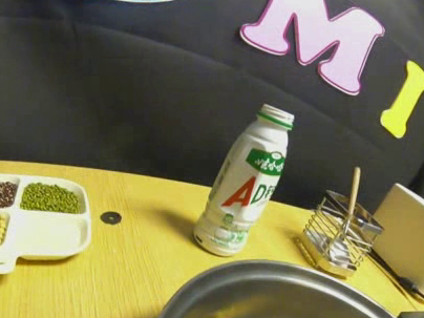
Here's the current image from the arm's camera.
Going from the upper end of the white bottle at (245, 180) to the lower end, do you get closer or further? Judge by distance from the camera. further
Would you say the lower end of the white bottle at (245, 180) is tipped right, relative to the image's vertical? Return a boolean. false
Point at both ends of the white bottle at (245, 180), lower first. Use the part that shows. (208, 250) and (279, 109)
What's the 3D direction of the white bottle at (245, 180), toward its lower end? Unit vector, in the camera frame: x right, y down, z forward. (-0.37, 0.92, 0.14)
